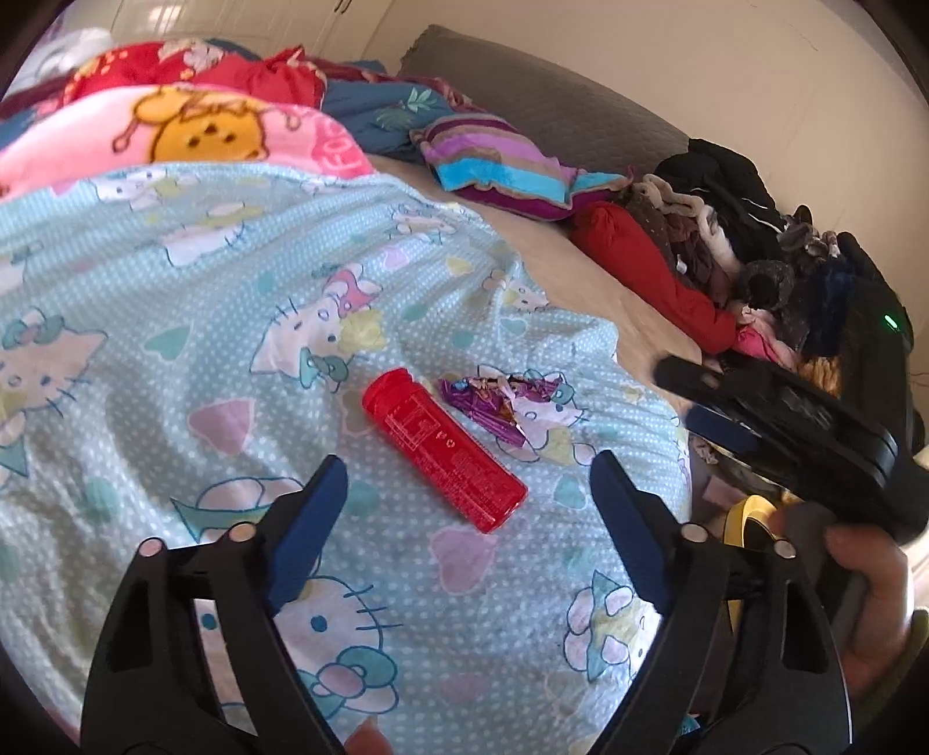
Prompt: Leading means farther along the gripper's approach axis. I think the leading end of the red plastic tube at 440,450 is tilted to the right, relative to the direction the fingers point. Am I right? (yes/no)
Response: No

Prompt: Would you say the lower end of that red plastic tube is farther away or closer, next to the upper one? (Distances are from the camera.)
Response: Closer

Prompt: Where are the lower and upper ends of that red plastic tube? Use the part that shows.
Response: 507,519 and 375,378

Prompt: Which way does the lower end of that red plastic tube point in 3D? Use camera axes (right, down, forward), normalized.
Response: [0.68, 0.67, -0.29]

